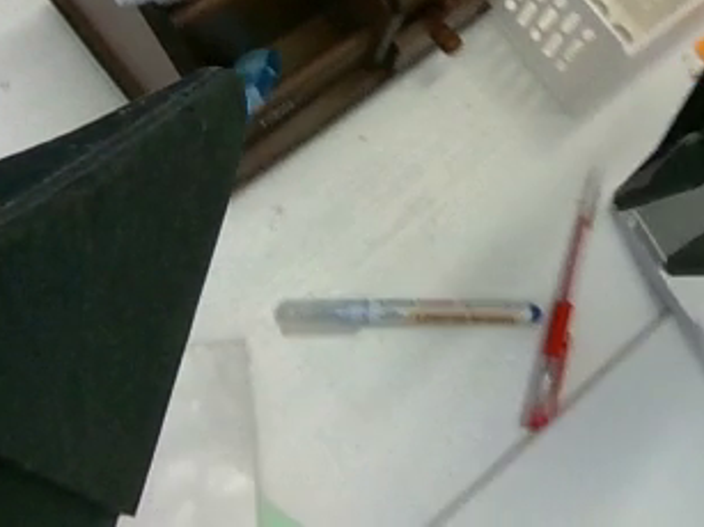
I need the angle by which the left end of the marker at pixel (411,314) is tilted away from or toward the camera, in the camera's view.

9° toward.

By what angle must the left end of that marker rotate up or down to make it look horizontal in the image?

Turn it 1° up.

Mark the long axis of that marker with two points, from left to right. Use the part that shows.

(275,316) and (542,311)

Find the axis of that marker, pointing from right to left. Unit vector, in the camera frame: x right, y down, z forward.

x=-1.00, y=-0.03, z=-0.10

